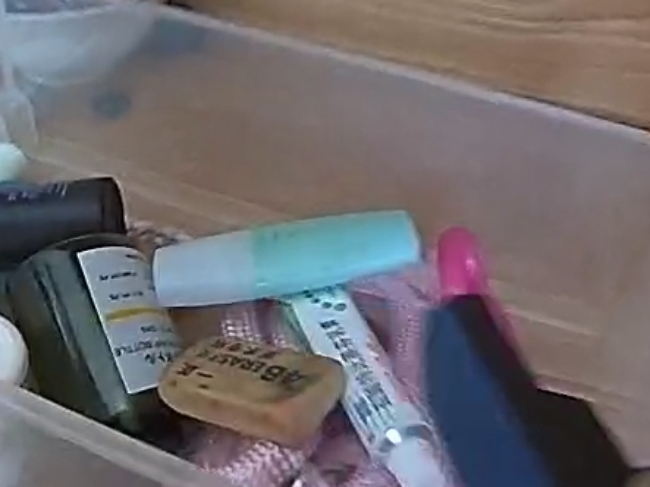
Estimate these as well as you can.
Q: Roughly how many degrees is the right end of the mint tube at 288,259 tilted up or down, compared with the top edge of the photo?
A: Up by 9 deg
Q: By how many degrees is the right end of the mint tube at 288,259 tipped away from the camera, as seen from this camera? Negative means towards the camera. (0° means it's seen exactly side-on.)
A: 0
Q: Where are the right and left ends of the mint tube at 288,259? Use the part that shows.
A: 422,236 and 153,280
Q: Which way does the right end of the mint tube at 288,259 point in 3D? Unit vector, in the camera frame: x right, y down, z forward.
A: (0.99, -0.16, 0.04)
